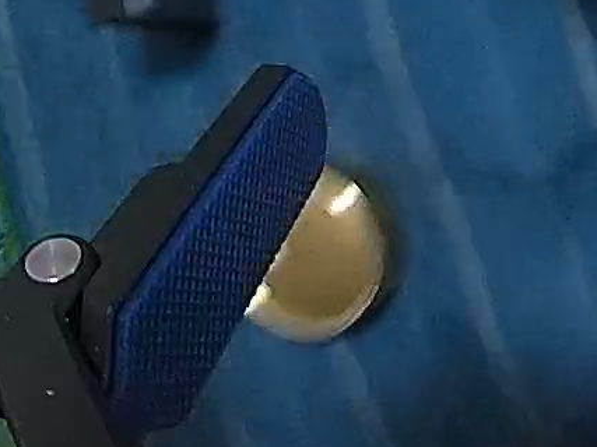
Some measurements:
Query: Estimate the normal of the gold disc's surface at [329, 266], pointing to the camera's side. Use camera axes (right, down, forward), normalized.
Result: (-0.42, 0.20, -0.89)
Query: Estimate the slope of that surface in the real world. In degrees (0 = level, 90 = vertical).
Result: 3°
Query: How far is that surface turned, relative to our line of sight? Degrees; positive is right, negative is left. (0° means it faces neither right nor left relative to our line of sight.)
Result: -23
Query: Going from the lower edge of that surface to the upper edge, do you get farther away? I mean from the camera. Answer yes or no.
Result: no
